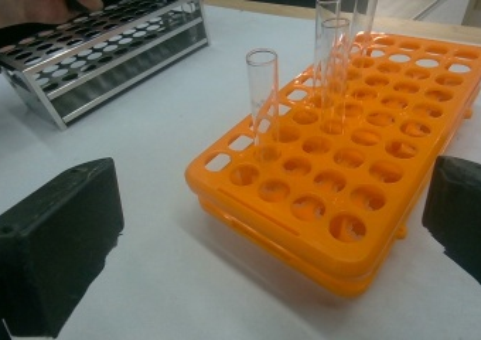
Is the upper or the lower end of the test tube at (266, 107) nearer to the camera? The upper end
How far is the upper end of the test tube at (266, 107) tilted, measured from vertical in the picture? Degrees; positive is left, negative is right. 4
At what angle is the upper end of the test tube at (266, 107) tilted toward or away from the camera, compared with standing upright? Toward the camera by 6 degrees
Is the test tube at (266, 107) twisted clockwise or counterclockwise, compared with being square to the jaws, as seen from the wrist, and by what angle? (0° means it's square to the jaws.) Counterclockwise by 7 degrees
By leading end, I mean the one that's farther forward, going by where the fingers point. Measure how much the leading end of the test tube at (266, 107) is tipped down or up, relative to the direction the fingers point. Down by 58 degrees
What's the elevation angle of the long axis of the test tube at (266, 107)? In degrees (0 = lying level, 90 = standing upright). 84 degrees
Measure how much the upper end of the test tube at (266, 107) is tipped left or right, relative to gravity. Right by 2 degrees
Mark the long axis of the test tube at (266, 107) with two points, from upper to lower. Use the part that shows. (261, 49) and (270, 161)
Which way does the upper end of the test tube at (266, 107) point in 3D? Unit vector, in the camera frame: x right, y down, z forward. [-0.12, -0.64, -0.76]
